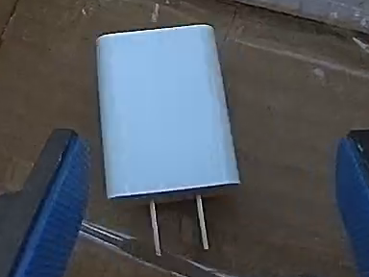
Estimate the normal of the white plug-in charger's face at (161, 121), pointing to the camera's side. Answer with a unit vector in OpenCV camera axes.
[-0.07, -0.27, -0.96]
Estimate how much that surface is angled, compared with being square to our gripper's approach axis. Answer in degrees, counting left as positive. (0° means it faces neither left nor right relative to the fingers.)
3
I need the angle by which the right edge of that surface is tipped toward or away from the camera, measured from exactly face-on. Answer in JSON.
{"direction": "toward", "degrees": 7}
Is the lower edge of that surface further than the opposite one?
no
